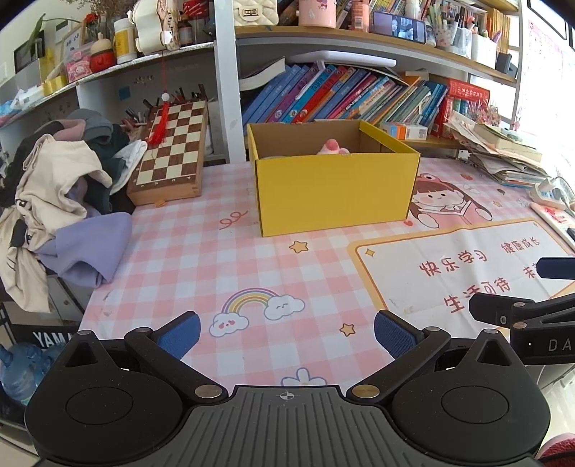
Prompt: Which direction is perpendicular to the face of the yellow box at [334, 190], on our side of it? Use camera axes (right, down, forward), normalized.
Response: [0.18, 0.59, -0.79]

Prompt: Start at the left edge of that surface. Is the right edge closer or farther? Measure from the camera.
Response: Farther

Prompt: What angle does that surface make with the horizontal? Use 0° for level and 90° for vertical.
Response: 89°

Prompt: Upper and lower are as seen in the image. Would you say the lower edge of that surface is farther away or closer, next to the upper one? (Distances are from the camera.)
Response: Farther away

